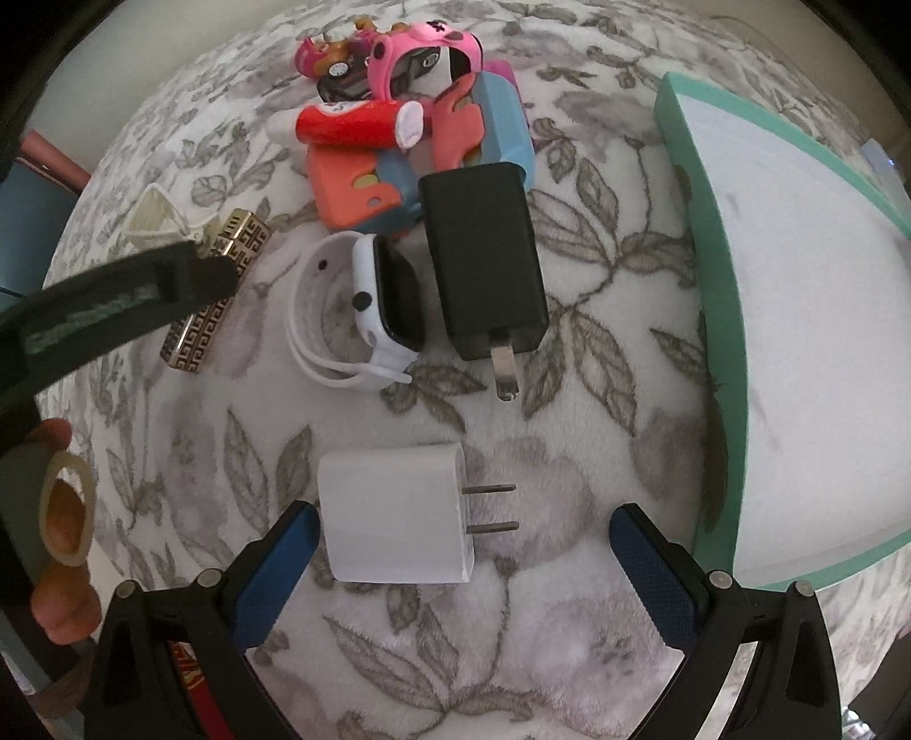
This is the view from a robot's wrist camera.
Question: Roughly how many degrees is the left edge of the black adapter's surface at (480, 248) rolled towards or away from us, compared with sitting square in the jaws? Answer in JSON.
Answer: {"direction": "away", "degrees": 4}

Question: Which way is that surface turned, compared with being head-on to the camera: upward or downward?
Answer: up

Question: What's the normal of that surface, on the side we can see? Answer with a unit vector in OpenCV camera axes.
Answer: (-0.09, -0.10, -0.99)

